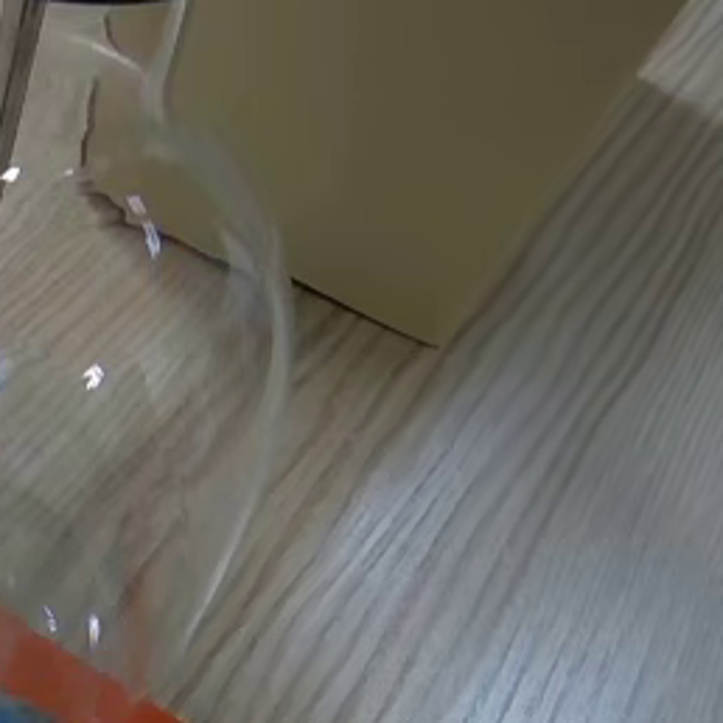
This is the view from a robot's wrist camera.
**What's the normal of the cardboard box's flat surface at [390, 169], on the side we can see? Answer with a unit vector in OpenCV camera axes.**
(-0.26, 0.46, -0.85)

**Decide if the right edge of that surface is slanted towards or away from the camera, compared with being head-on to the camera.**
towards the camera

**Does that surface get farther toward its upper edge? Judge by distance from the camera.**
no

